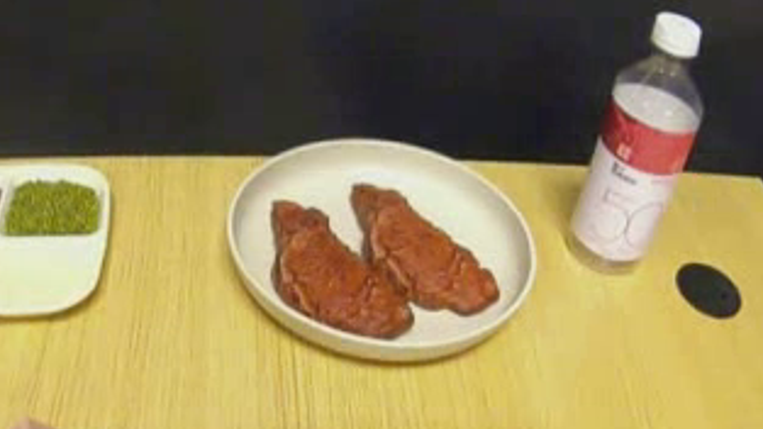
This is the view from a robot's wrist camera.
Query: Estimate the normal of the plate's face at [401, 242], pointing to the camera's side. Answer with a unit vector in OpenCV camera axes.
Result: (0.14, -0.75, -0.64)
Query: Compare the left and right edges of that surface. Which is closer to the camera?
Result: Left
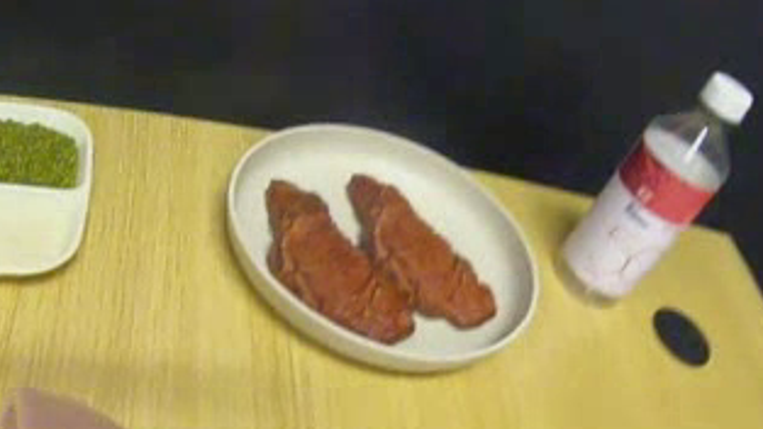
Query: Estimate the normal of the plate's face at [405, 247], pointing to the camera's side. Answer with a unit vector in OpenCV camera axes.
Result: (0.37, -0.69, -0.62)
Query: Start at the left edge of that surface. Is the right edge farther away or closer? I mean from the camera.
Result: Farther away
